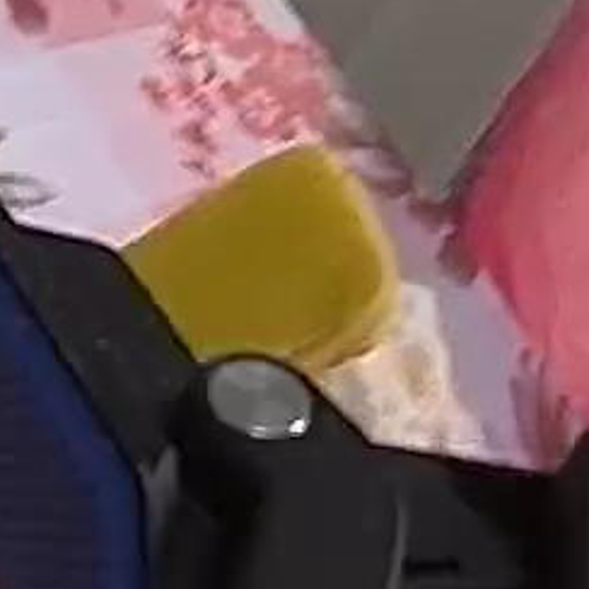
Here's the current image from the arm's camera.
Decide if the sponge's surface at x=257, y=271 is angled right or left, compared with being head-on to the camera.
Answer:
Left.
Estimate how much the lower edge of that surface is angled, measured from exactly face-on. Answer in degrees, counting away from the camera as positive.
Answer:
-26
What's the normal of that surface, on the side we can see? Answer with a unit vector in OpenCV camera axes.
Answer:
(-0.12, -0.42, -0.90)
